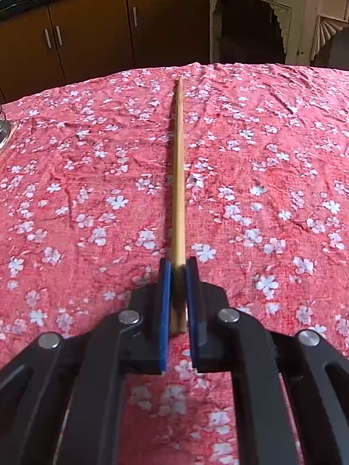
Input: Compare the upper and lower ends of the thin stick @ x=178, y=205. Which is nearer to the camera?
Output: the lower end
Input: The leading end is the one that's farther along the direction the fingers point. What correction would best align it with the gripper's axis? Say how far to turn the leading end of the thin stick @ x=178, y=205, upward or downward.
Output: turn it downward by 34°
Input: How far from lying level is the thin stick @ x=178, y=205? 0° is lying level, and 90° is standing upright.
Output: 1°
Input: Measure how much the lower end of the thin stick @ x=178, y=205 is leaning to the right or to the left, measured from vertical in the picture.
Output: 0°
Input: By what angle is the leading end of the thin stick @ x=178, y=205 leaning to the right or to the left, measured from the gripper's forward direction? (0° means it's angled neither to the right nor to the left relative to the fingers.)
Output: 0°
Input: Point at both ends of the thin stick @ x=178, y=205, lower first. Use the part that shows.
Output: x=178, y=333 and x=179, y=77
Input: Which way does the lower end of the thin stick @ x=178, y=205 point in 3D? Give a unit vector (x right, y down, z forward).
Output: (-0.01, 0.83, -0.56)
